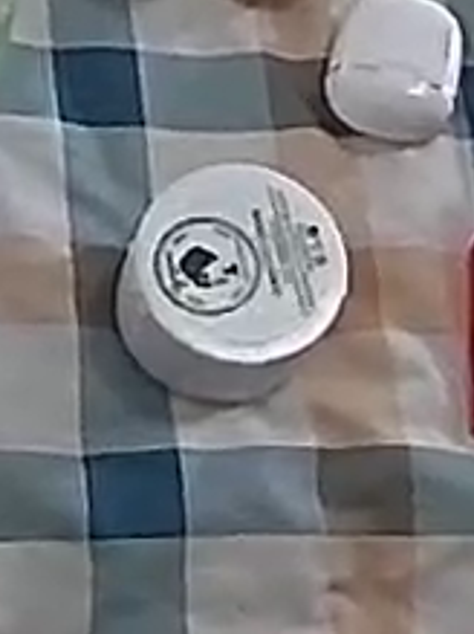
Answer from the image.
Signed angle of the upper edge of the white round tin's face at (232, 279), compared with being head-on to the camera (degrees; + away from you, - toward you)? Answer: 23
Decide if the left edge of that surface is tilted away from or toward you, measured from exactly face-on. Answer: Toward me.
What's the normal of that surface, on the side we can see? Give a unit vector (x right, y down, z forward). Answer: [0.20, -0.36, -0.91]
